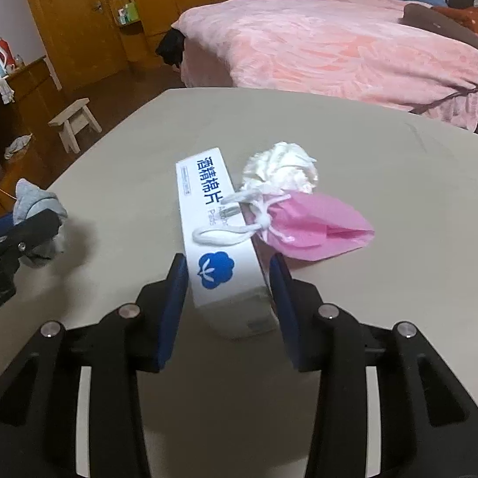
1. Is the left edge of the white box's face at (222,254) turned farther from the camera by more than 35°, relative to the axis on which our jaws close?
No
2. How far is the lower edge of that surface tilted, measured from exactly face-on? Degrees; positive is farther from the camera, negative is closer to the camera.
-29
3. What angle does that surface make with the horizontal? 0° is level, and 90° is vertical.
6°
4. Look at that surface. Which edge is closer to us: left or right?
The right edge
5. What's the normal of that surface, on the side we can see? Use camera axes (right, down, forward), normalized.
[-0.25, -0.52, -0.82]
